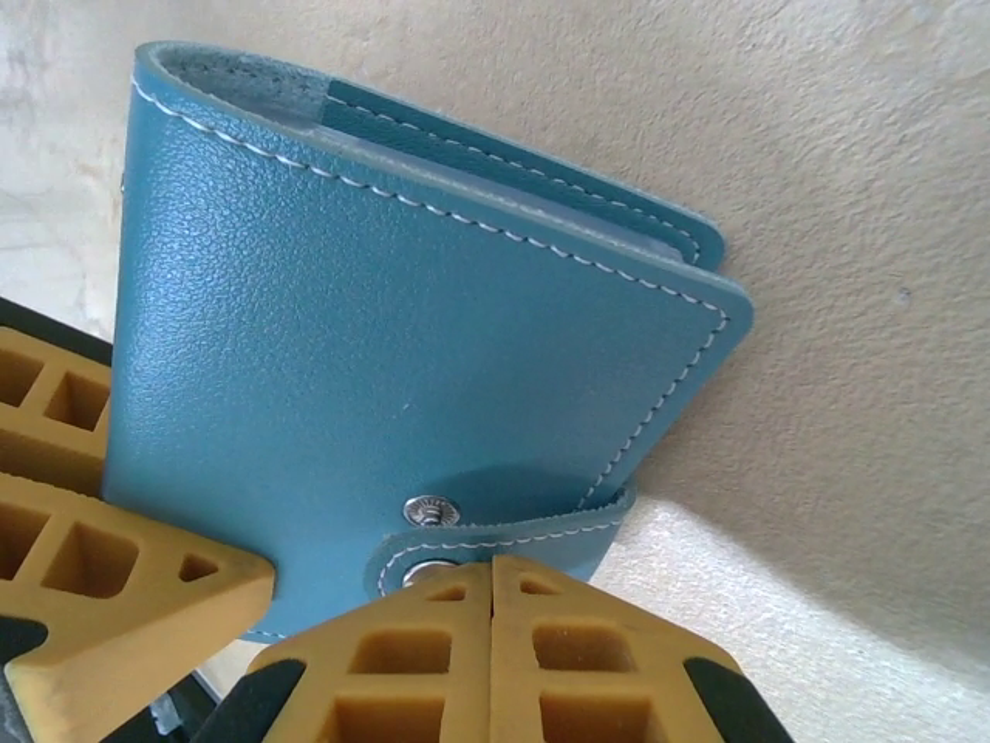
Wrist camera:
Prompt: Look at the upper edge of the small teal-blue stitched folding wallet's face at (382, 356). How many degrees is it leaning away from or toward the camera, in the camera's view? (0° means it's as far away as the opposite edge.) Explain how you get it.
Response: Normal (right, down, forward): (0.02, 0.63, -0.77)
Result: 38° toward

